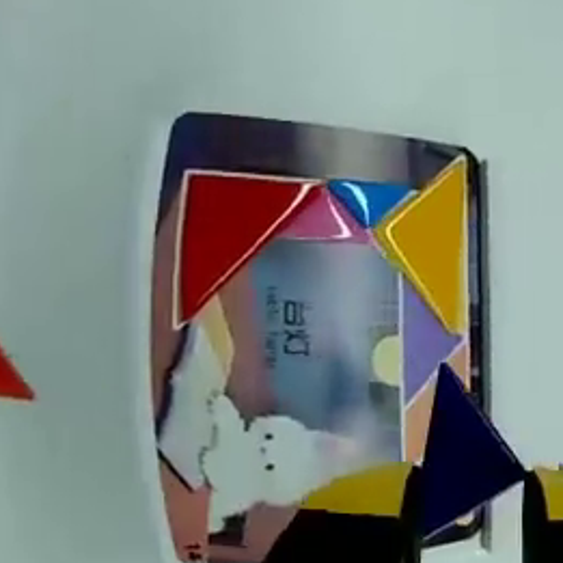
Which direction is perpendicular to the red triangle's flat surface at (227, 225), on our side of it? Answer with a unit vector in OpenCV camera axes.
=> [0.09, -0.08, -0.99]
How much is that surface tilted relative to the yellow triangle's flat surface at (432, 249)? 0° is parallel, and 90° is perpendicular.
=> 0 deg
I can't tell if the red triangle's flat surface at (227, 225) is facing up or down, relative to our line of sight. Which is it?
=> up
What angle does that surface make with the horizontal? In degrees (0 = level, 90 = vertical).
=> 2 deg
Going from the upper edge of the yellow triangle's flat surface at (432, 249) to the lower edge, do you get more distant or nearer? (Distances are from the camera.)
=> nearer
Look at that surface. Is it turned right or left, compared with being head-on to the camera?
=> right
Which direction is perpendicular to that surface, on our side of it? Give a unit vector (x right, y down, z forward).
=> [0.08, -0.08, -0.99]
